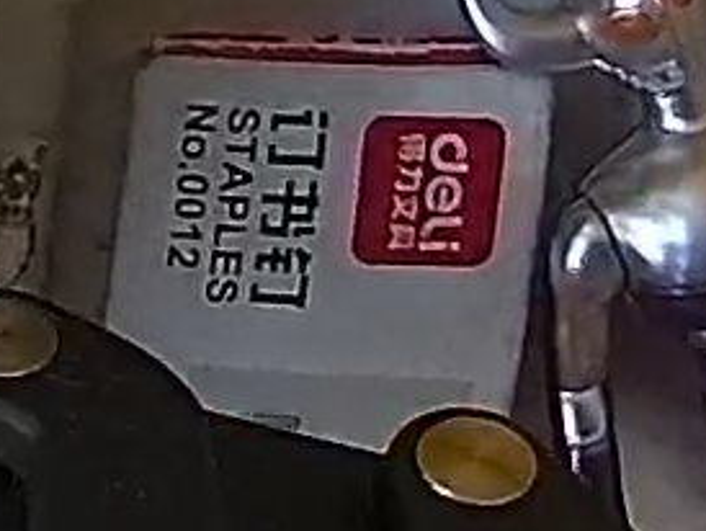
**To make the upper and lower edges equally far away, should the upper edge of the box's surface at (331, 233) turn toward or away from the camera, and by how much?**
turn it away from the camera by 7°

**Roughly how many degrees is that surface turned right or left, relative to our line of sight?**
right by 6°

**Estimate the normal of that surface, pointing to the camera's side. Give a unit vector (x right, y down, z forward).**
(0.11, 0.15, -0.98)

